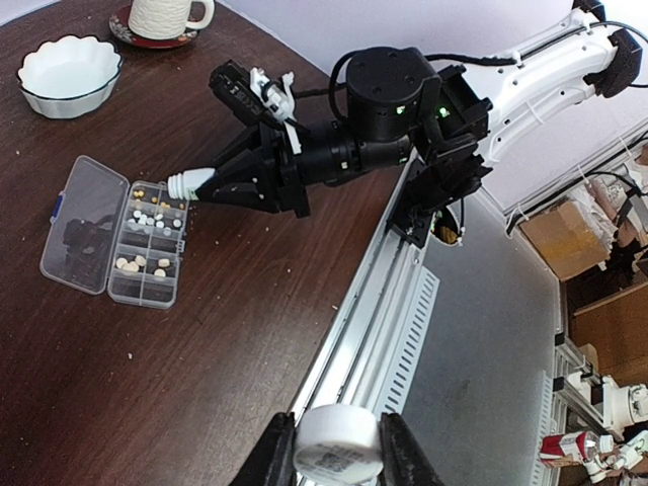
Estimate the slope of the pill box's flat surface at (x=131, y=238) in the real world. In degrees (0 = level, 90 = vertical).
3 degrees.

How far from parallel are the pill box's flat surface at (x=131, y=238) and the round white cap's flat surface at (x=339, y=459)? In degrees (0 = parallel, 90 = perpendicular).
61 degrees.

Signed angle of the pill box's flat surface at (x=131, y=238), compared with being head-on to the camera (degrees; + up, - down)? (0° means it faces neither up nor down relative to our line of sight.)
25

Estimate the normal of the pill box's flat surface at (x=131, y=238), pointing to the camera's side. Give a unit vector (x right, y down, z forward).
x=0.52, y=-0.41, z=-0.75

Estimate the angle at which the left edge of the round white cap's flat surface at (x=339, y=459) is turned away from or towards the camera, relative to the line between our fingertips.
Away by 2 degrees.

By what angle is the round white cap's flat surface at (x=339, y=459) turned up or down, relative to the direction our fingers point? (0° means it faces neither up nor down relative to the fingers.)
Down by 1 degree.

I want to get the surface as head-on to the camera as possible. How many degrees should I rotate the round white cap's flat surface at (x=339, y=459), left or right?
Turn it right by 3 degrees.

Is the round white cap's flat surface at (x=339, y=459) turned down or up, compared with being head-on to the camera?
Down.

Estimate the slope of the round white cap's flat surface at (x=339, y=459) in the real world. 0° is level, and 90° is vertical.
61 degrees.

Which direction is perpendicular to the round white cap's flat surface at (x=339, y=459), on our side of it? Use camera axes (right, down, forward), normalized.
x=-0.06, y=0.40, z=-0.91

